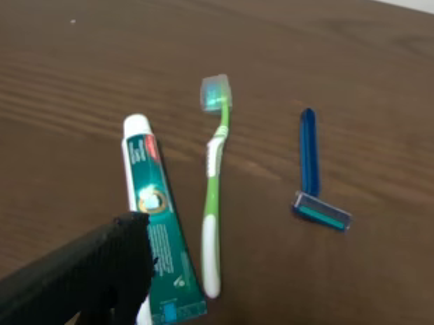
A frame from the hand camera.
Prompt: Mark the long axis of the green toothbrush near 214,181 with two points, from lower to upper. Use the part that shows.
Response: 206,298 and 221,74

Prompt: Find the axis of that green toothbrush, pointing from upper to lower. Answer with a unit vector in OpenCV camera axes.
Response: x=-0.03, y=0.71, z=-0.70

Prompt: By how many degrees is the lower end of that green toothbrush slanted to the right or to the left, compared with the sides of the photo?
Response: left by 4 deg

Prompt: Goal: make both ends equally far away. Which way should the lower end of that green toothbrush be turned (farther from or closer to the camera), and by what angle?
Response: turn it farther from the camera by 45 deg

